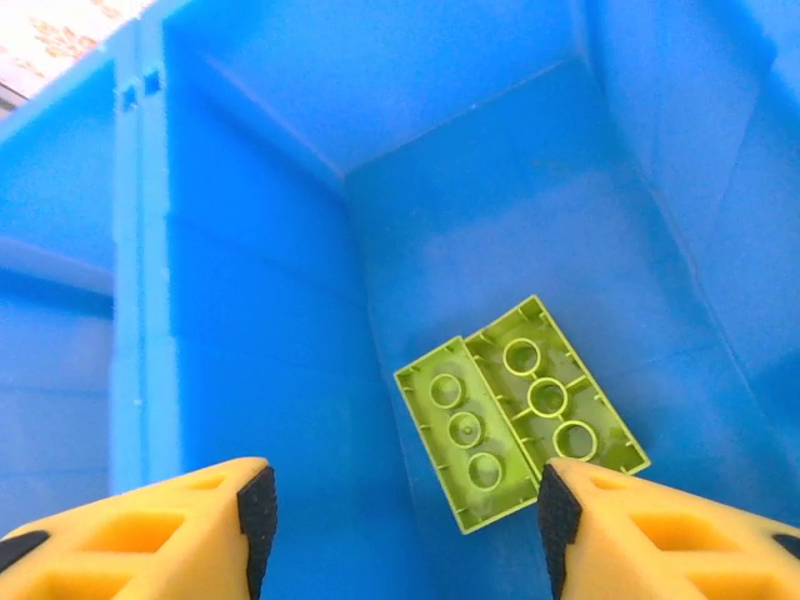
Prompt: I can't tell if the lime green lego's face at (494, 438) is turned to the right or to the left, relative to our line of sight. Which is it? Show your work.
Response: Normal (right, down, forward): (-0.40, -0.31, -0.86)
Result: left

